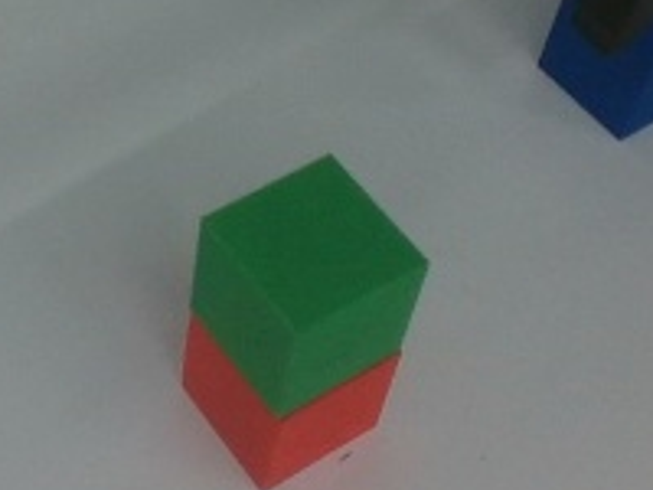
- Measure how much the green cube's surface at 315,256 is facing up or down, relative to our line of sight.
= 32 degrees up
